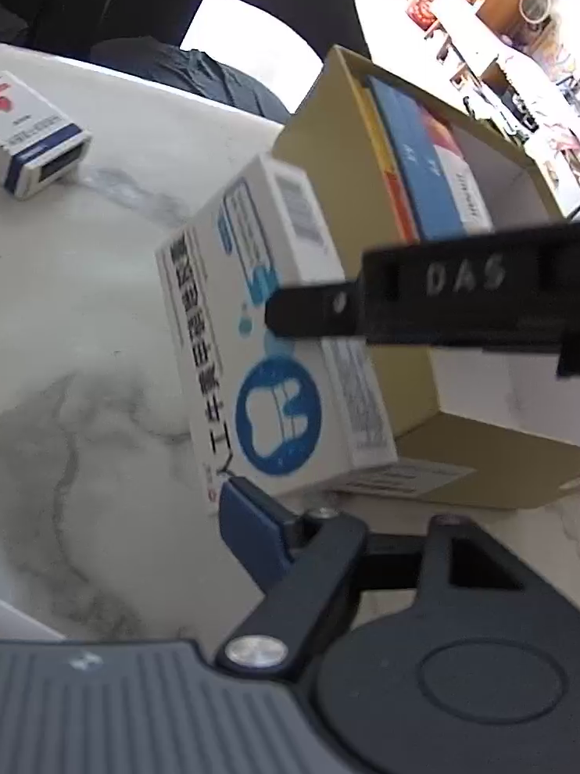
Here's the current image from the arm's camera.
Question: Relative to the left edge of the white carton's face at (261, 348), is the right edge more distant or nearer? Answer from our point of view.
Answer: nearer

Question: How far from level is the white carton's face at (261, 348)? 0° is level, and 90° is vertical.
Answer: 76 degrees

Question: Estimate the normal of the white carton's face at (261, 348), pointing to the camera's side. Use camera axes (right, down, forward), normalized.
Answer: (-0.63, -0.04, -0.77)

